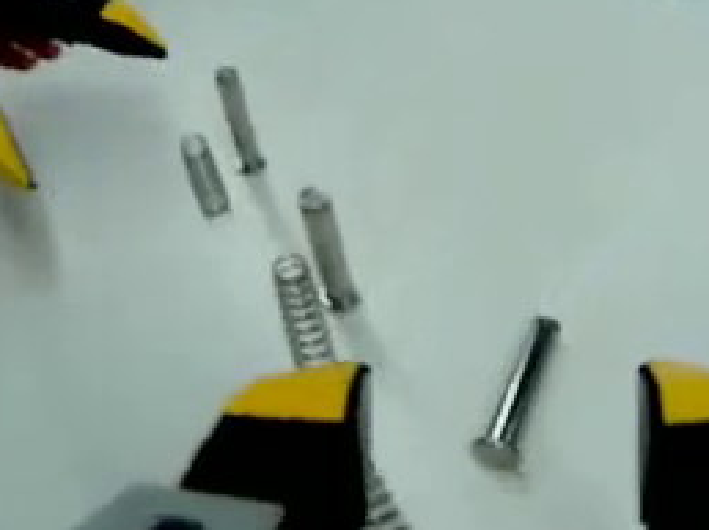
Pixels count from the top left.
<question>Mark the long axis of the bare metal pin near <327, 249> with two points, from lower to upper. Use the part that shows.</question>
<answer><346, 312> and <310, 187></answer>
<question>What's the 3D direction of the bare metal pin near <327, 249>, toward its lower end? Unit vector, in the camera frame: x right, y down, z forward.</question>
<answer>(0.15, 0.63, 0.77)</answer>
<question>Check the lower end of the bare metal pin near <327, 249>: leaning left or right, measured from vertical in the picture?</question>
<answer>right</answer>
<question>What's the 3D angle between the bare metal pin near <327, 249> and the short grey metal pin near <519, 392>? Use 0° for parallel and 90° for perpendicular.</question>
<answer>87 deg</answer>
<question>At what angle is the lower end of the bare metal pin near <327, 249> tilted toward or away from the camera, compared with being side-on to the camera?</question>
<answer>away by 49 deg</answer>
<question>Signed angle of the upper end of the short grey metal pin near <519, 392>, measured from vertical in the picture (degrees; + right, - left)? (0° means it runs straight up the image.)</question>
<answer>21</answer>
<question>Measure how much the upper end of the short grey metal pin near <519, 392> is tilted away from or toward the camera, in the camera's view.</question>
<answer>away by 29 deg</answer>
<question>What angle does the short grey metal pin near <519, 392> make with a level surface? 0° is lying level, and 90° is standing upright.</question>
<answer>3 deg</answer>
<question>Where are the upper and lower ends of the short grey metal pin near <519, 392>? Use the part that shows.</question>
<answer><548, 317> and <489, 466></answer>
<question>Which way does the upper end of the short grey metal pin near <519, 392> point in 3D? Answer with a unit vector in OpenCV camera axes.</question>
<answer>(0.50, -0.68, 0.53)</answer>
